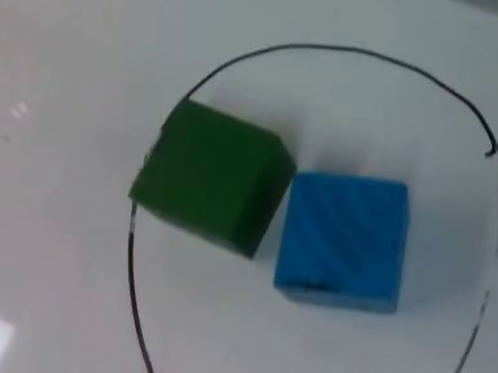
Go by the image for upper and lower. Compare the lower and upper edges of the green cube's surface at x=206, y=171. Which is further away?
upper

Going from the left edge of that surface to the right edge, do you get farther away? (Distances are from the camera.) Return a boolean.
false

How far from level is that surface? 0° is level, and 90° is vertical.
3°

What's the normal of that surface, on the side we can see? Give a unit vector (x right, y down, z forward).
x=-0.20, y=-0.25, z=-0.95

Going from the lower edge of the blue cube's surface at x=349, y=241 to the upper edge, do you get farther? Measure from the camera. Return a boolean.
true

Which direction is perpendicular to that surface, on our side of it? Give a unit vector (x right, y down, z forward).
x=-0.20, y=-0.28, z=-0.94

